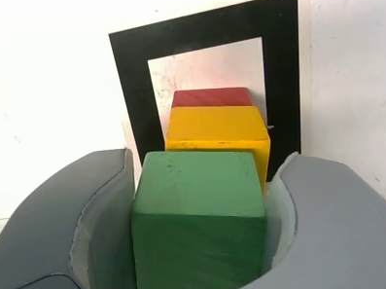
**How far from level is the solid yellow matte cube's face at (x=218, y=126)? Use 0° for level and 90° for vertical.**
89°

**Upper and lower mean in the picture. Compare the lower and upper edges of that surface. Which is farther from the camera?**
Upper

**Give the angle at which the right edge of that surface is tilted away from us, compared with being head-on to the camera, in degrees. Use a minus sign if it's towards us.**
4

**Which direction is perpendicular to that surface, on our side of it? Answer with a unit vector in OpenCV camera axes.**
x=0.00, y=-0.90, z=-0.43

